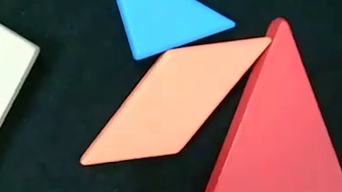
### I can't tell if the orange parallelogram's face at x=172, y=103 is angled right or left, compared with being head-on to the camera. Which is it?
Right

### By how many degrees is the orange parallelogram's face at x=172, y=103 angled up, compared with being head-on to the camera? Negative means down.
-7

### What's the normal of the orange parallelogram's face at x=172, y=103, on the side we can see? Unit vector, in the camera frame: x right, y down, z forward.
[0.18, 0.09, -0.98]

